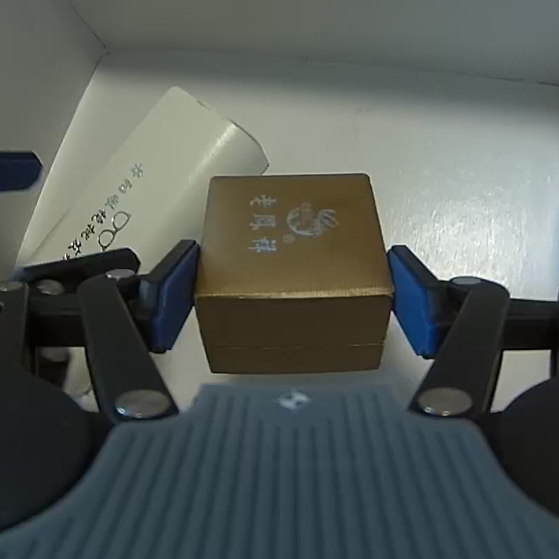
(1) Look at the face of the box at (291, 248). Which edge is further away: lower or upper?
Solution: The upper edge
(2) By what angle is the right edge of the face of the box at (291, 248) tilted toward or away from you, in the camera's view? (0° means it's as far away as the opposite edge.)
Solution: Toward me by 1 deg
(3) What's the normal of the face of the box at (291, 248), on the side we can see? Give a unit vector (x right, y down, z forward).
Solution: x=-0.03, y=-0.59, z=-0.81
